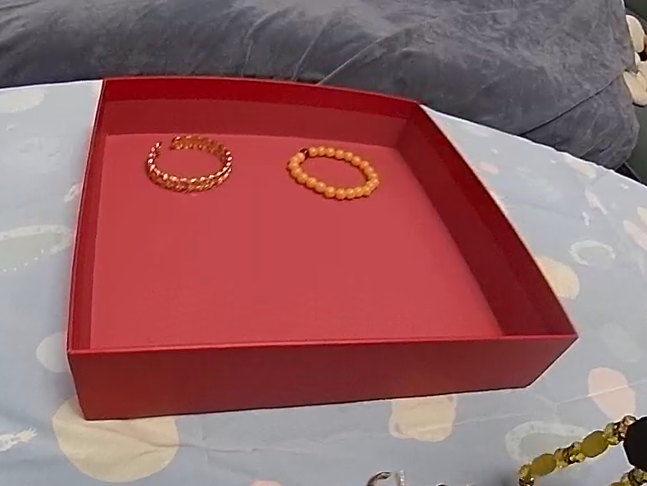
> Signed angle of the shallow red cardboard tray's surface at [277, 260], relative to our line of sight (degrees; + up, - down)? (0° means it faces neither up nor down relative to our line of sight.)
46
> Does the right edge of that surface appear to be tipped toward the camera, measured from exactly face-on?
Nope.
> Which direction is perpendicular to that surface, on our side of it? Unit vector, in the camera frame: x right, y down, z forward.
[0.26, -0.73, -0.64]
